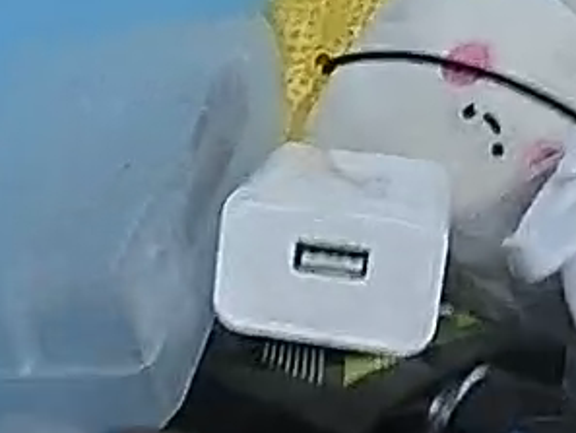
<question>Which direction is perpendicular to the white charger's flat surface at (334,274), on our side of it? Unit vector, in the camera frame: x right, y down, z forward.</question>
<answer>(-0.13, 0.03, -0.99)</answer>
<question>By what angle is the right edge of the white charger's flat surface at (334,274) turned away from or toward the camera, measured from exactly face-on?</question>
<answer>Toward the camera by 5°</answer>
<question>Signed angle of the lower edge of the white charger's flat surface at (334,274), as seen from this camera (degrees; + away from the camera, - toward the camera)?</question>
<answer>4</answer>
